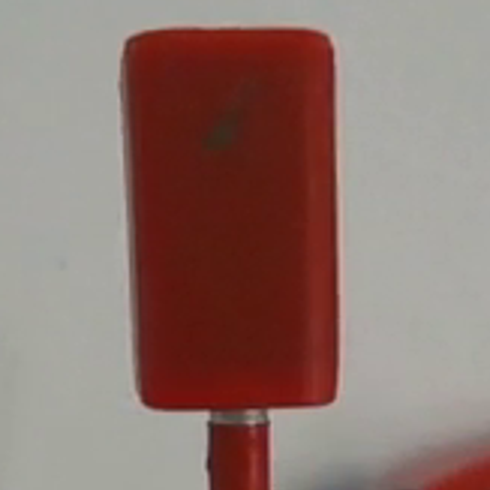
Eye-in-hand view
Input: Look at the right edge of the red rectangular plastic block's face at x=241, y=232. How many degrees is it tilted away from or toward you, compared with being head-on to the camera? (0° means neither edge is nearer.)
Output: 0 degrees
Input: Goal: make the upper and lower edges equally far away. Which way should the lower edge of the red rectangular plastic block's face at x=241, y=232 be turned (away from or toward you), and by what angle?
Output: turn it away from me by 7 degrees
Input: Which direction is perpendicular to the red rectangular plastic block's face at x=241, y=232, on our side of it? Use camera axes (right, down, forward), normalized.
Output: [0.01, -0.11, -0.99]
